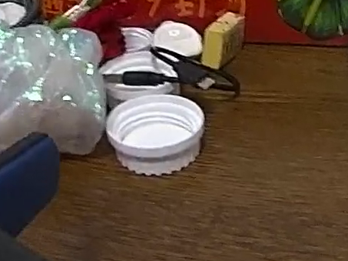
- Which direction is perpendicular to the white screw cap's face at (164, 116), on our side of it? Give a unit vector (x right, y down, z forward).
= [-0.13, -0.77, -0.63]
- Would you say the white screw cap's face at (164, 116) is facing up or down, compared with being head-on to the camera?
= Up
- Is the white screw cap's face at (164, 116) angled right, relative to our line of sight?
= No
